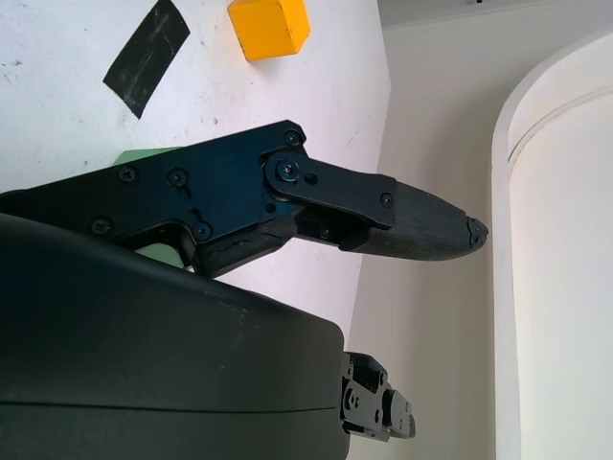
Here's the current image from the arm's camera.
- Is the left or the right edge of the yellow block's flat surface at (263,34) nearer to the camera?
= right
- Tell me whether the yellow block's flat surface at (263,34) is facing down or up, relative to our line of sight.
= down
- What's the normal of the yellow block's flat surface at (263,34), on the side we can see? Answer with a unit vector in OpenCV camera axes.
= x=-0.23, y=0.80, z=-0.55
